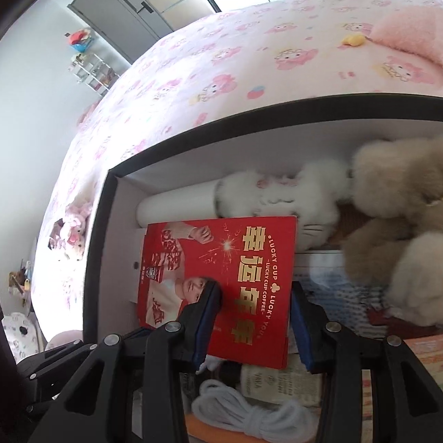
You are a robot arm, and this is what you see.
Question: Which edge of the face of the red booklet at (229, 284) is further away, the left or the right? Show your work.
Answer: Normal (right, down, forward): [-0.55, -0.29, -0.78]
Result: Left

